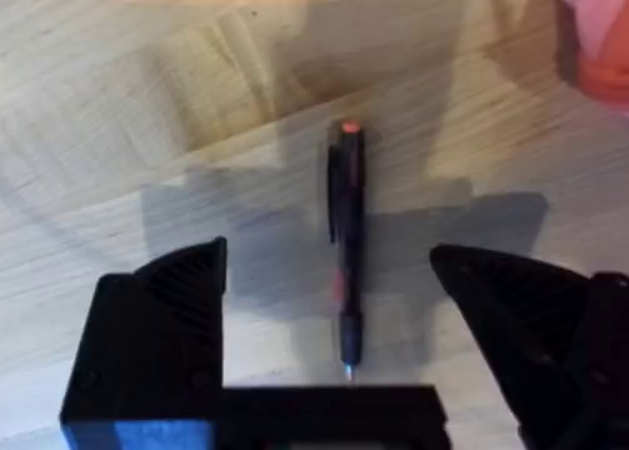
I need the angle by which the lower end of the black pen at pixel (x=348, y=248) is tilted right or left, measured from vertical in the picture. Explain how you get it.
Ends: lower (x=354, y=380); upper (x=343, y=120)
Result: right by 2 degrees

